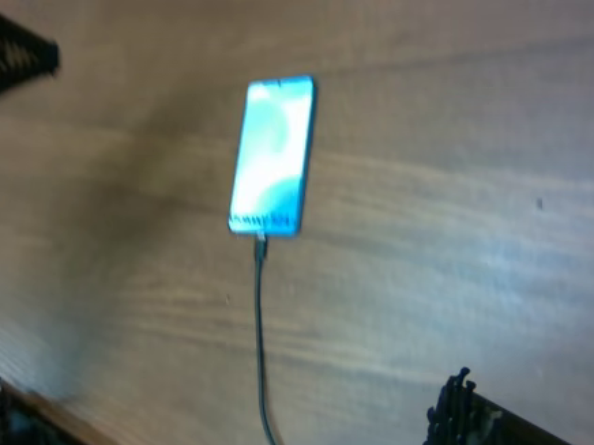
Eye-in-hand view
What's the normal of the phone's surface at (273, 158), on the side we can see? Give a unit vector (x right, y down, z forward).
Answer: x=-0.37, y=-0.21, z=-0.91
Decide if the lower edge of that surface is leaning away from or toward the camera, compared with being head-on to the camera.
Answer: Toward
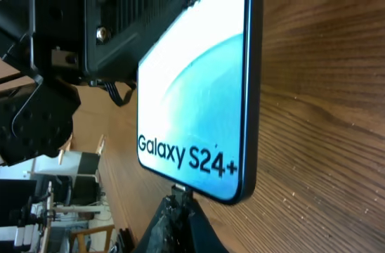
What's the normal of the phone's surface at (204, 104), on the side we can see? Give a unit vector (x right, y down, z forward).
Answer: x=-0.75, y=0.02, z=-0.66
